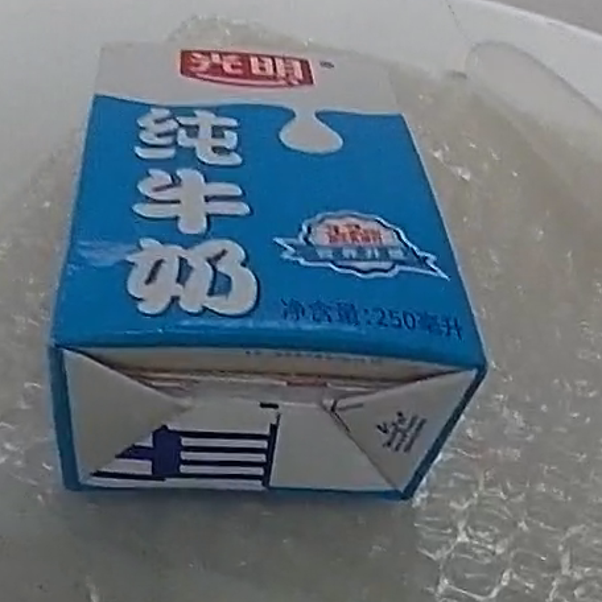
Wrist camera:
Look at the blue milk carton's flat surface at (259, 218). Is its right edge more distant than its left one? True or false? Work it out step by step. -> Normal (right, down, forward): (0.16, -0.73, -0.66)
Result: true
